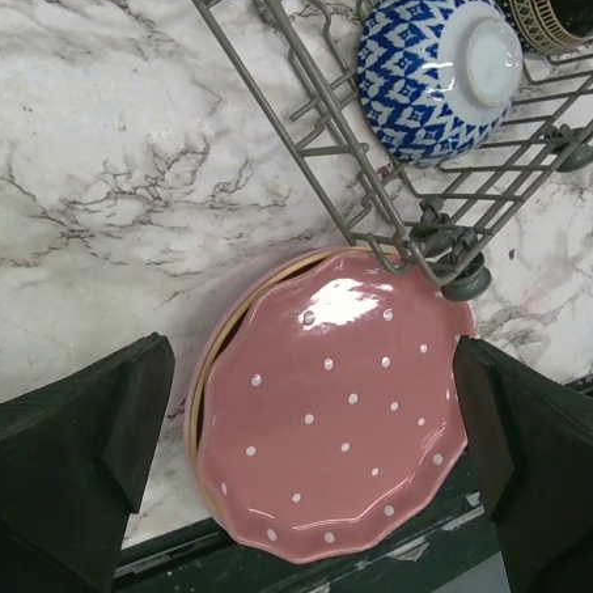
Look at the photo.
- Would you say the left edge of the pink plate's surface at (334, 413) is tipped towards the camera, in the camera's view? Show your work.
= Normal (right, down, forward): x=0.41, y=0.21, z=-0.89
Result: yes
